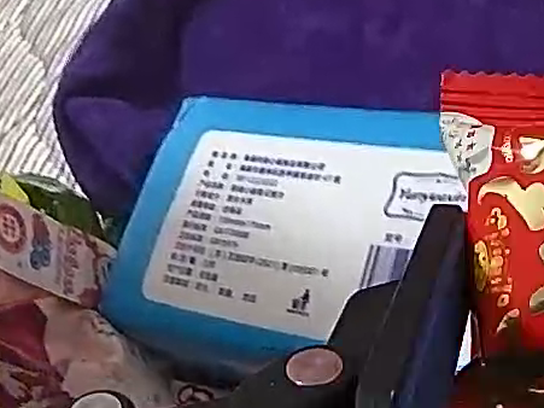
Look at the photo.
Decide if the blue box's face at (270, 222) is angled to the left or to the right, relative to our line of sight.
to the left
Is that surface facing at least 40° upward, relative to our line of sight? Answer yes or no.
no
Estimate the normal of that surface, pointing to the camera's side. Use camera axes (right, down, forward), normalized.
[-0.44, -0.48, -0.76]
